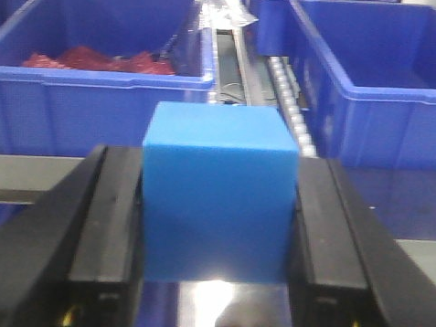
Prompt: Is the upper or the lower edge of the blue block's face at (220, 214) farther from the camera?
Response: Lower.

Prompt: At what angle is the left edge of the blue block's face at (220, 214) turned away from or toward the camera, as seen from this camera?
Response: Toward by 1°.

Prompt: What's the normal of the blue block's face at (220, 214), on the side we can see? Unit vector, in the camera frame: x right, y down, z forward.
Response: (0.00, 0.57, -0.82)

